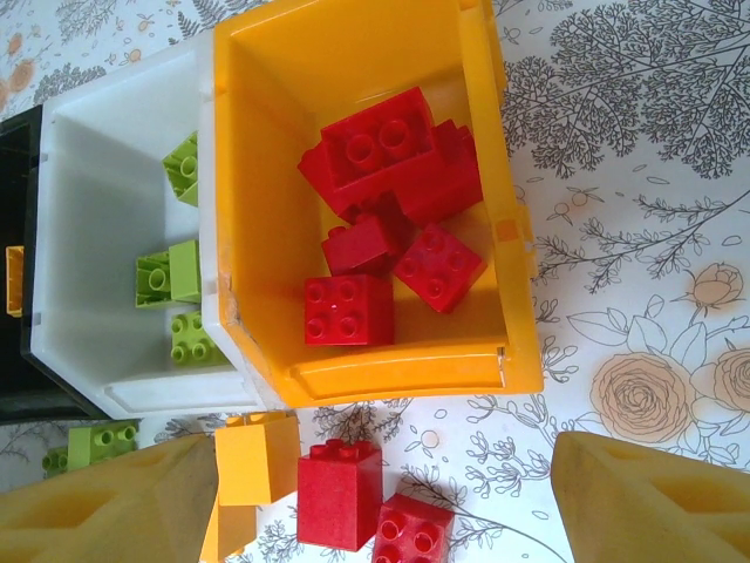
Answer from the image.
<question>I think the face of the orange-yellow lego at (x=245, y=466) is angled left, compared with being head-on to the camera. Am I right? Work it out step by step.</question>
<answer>Normal (right, down, forward): (-0.37, -0.14, -0.92)
Result: Yep</answer>
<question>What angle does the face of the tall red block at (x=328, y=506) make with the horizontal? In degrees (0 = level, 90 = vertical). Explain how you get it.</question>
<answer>Normal (right, down, forward): (-0.36, -0.14, -0.92)
Up: (-0.38, -0.13, -0.92)
Result: 1 degree</answer>
